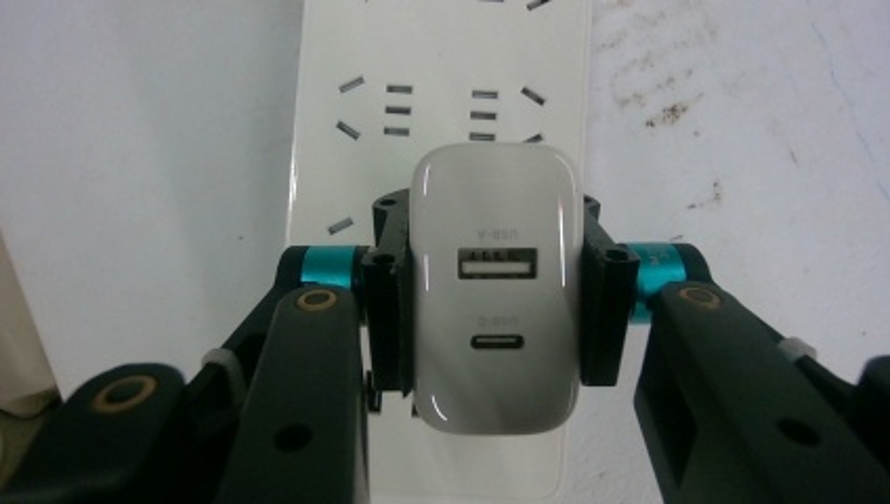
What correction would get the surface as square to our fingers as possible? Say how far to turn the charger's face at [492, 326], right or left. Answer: 0°
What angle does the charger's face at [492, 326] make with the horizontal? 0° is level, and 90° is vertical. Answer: 4°
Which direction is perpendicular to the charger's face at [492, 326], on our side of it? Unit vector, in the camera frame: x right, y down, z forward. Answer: [0.00, 0.04, -1.00]
